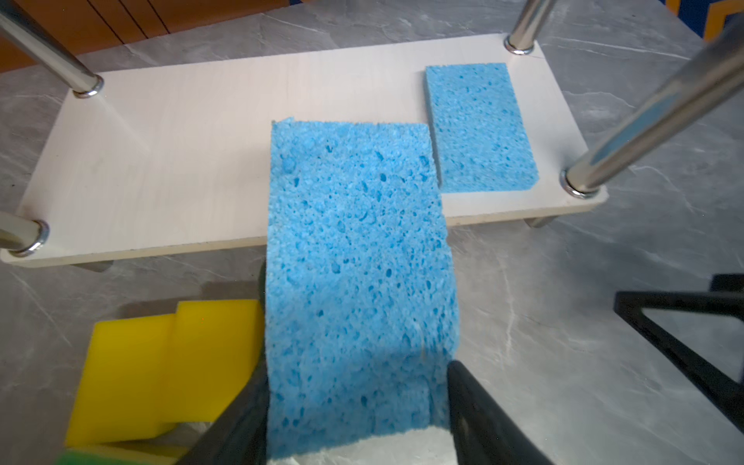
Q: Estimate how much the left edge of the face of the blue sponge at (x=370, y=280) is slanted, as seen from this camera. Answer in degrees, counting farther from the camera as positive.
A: -7
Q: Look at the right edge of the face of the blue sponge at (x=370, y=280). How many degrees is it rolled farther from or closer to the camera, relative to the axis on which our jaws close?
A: 4° farther
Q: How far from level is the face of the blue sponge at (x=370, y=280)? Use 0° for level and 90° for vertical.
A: 7°
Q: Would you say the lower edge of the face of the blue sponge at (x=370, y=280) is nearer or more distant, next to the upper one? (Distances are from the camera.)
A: Nearer
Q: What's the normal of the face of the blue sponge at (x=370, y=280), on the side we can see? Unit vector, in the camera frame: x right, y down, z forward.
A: x=0.12, y=-0.34, z=-0.93
